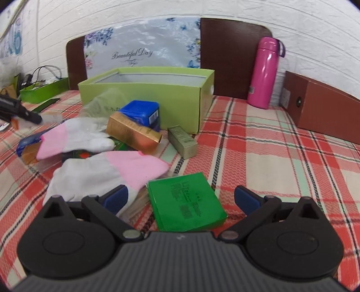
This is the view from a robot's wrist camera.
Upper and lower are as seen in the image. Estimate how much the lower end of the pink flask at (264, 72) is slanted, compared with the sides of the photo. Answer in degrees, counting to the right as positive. -13
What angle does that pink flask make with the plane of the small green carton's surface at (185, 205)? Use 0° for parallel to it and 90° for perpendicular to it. 77°
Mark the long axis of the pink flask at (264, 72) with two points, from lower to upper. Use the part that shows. (255, 107) and (271, 37)
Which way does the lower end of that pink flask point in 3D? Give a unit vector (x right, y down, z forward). [-0.18, 0.89, 0.43]
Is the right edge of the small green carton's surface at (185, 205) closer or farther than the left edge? Farther
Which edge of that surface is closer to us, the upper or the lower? Lower
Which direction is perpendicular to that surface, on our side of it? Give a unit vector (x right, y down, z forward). [0.13, -0.77, -0.62]
